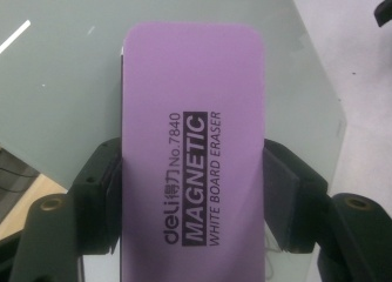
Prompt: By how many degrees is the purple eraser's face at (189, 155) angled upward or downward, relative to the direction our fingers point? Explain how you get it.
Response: Normal (right, down, forward): x=0.19, y=-0.04, z=-0.98
Fingers: x=-0.12, y=-0.30, z=0.95
Result: Upward by 20°.

